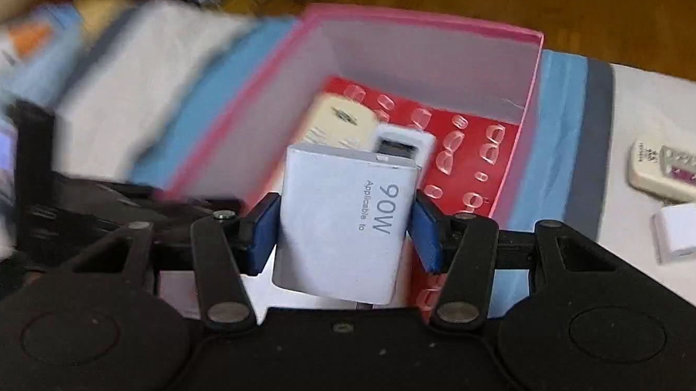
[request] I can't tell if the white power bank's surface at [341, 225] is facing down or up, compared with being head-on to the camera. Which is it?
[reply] Down
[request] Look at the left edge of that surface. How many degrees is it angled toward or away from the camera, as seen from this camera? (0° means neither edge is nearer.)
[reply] 6° away from the camera
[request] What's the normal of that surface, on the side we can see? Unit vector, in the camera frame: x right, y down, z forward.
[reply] x=-0.09, y=0.15, z=-0.98
